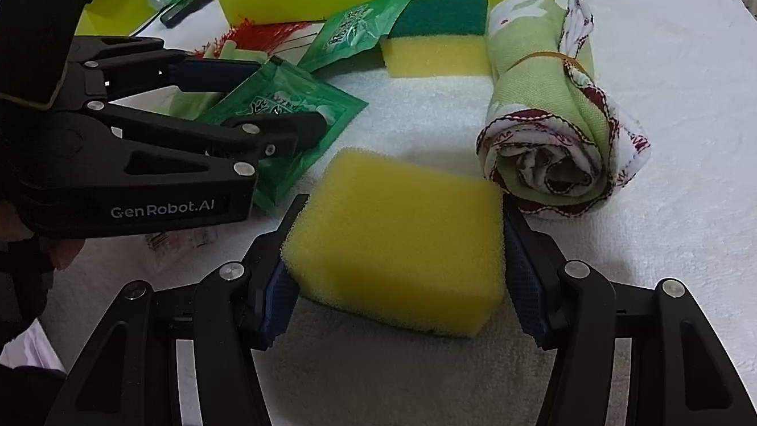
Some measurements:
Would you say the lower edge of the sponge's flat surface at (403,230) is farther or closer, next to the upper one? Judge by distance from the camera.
closer
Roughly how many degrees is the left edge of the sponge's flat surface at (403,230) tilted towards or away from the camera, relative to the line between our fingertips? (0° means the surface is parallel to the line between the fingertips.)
7 degrees towards
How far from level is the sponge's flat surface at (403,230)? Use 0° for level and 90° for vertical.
17 degrees
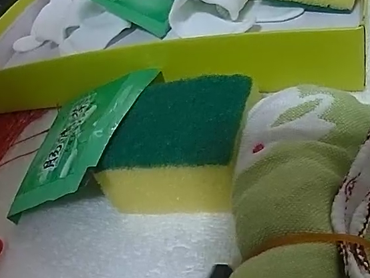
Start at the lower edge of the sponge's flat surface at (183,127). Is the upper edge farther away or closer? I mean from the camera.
farther away
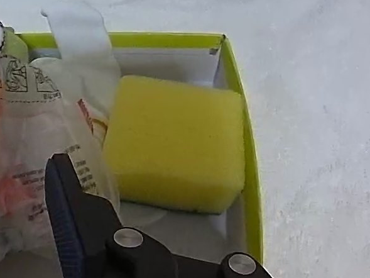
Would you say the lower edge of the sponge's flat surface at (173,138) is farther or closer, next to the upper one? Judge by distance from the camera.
closer
